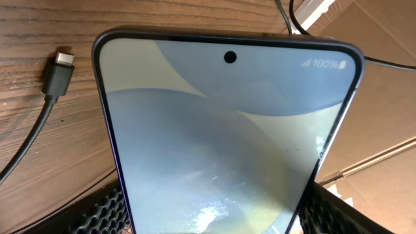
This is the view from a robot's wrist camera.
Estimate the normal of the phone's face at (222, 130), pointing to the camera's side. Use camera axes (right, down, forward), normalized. (-0.03, 0.50, -0.86)
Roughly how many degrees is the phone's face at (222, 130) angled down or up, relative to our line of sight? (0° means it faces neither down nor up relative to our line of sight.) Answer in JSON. {"direction": "down", "degrees": 34}
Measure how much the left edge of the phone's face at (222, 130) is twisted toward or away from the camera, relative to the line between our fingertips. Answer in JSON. {"direction": "away", "degrees": 1}
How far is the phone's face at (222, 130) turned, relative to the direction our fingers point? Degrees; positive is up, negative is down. -4
